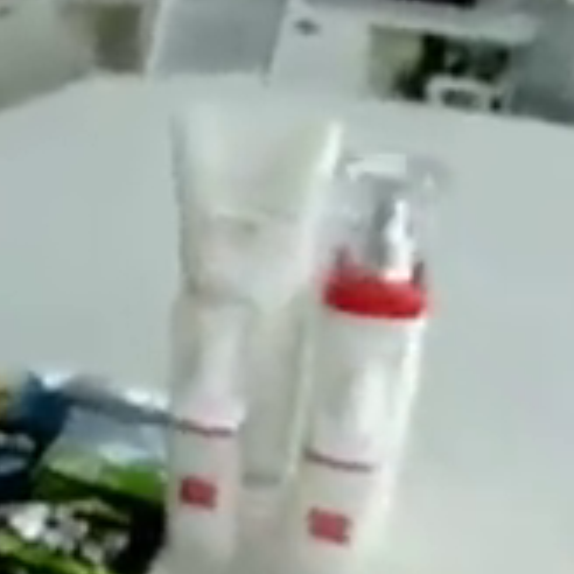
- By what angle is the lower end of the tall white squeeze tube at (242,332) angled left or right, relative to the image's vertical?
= 5 degrees left.
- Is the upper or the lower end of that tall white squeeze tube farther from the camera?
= The lower end.
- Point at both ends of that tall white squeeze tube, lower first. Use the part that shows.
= (219,557) and (259,105)
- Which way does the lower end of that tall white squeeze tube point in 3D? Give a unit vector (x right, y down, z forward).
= [-0.09, 0.98, 0.17]
